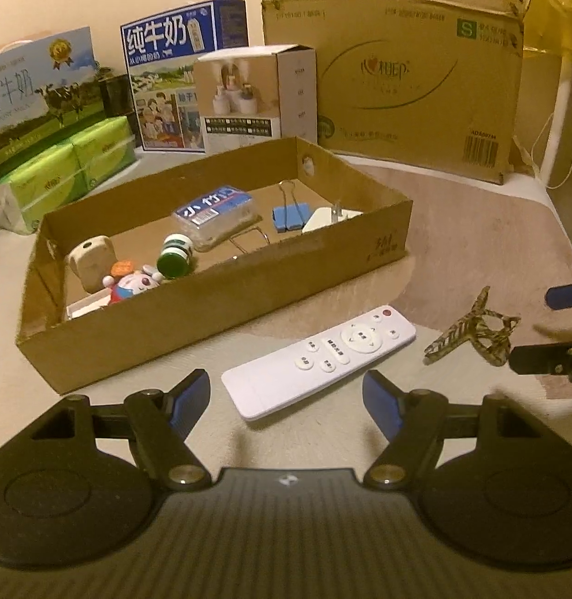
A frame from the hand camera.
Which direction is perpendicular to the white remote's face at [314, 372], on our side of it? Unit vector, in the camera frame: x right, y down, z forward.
[0.08, -0.71, -0.70]
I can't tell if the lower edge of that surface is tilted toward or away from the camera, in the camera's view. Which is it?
toward the camera
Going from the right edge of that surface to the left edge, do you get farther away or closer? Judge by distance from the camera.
closer
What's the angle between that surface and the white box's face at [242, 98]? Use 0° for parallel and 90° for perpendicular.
87°
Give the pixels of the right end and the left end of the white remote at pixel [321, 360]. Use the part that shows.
[409, 314] and [231, 402]
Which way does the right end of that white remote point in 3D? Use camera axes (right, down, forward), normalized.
[0.85, -0.32, 0.43]
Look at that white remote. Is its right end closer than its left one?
no
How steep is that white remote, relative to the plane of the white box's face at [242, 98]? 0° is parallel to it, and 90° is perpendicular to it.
56°
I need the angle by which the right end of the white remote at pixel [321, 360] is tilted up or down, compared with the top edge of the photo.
26° up
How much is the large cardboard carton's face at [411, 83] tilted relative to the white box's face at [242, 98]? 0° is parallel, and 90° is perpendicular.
2°
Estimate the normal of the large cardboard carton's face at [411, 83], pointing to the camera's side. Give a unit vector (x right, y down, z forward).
[-0.38, 0.66, -0.65]
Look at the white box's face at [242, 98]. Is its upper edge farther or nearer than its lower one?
nearer
